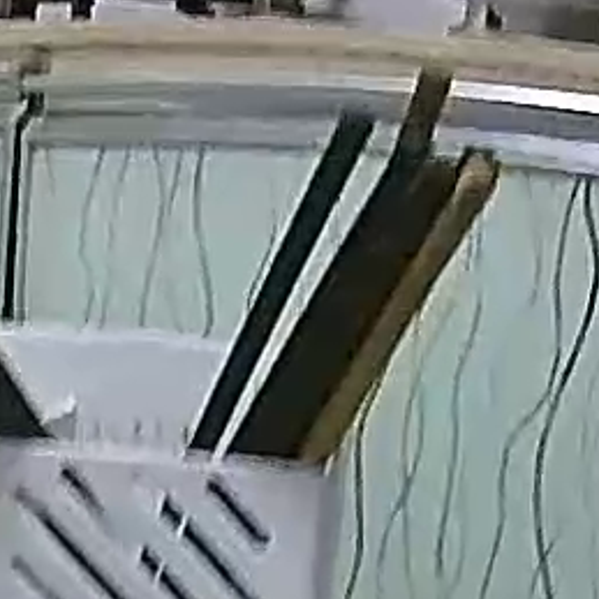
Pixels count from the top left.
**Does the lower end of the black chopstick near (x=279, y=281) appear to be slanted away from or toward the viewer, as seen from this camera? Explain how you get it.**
Ends: lower (x=199, y=453); upper (x=361, y=113)
Axis, upper to lower (right, down, forward): x=-0.36, y=0.77, z=0.53
Result: Away

